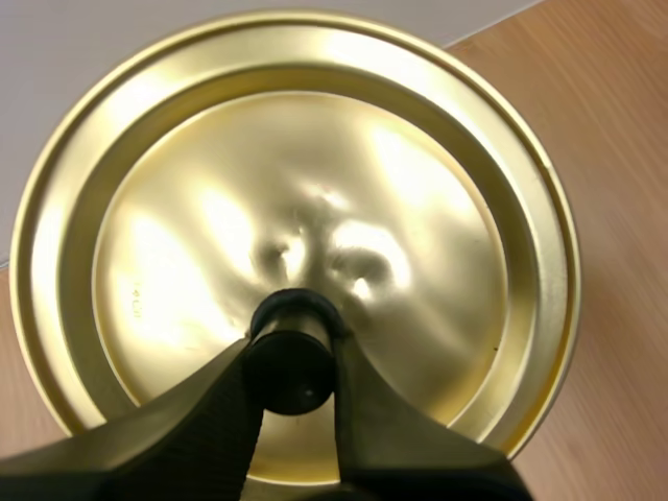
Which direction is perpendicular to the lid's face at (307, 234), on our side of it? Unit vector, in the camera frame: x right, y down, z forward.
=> [-0.01, 0.07, -1.00]
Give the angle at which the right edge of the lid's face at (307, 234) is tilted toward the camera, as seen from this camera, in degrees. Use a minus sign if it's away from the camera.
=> 4
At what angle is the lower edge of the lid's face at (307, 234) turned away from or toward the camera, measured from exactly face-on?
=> 2° away
